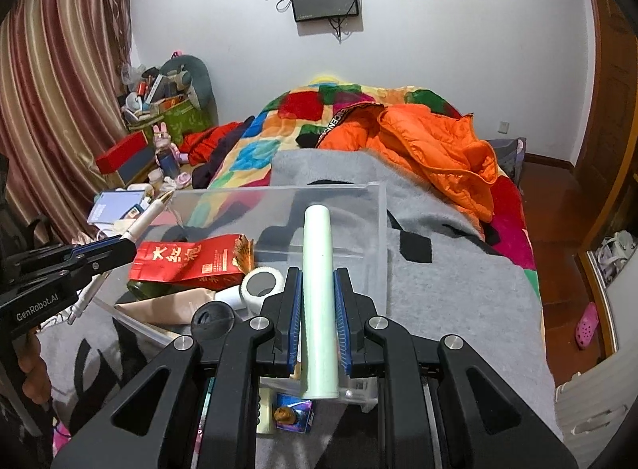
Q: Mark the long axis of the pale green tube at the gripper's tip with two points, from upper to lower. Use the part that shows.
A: (316, 205) and (319, 399)
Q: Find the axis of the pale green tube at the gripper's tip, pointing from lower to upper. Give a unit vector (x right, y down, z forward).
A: [-0.02, -0.77, 0.64]
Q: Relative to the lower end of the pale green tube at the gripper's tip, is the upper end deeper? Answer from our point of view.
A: yes
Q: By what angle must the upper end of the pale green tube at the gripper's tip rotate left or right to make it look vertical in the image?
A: turn it 1 deg right
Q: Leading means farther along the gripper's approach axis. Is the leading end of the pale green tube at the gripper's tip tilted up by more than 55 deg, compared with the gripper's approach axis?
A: no
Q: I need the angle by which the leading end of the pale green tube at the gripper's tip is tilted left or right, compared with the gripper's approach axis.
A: 0 deg
